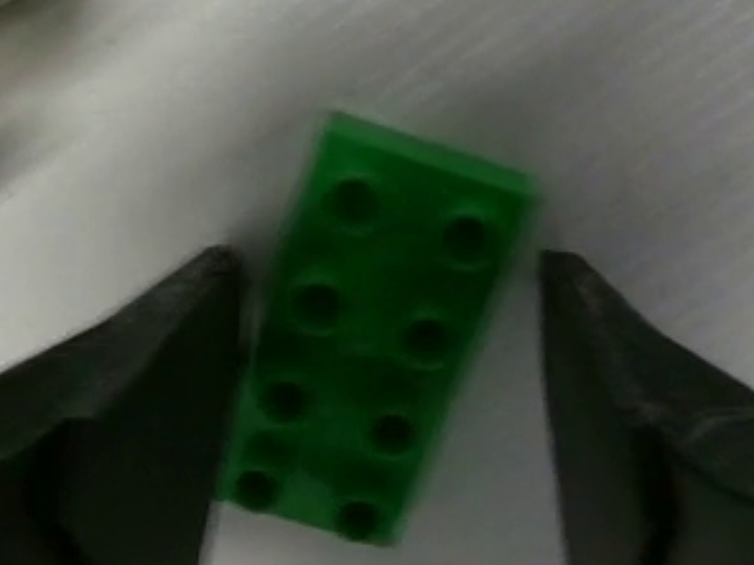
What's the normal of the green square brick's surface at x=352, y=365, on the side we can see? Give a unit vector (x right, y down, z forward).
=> x=-0.03, y=0.42, z=-0.90
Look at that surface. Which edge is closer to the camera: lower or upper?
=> Upper
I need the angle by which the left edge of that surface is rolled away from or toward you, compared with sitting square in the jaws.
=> Toward by 1 degree
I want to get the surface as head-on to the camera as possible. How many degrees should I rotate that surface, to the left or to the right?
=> Turn it right by 3 degrees
